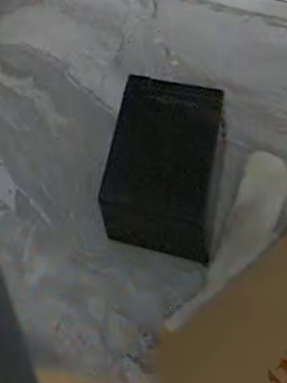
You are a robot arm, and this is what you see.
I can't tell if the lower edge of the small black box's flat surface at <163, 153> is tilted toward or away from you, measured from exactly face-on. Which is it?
toward me
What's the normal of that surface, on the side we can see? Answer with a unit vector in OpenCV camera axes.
(-0.09, -0.52, -0.85)
